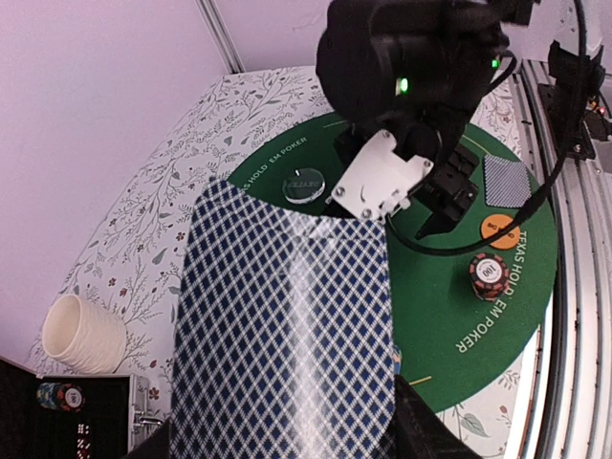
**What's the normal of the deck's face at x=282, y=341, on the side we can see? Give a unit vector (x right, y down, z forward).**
x=0.26, y=-0.48, z=-0.84

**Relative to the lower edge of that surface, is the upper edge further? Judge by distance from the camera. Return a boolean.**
true

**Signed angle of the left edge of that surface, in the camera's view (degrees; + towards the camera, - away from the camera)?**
11

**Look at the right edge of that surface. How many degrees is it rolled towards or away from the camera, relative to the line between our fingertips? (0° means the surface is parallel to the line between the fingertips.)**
away by 15°

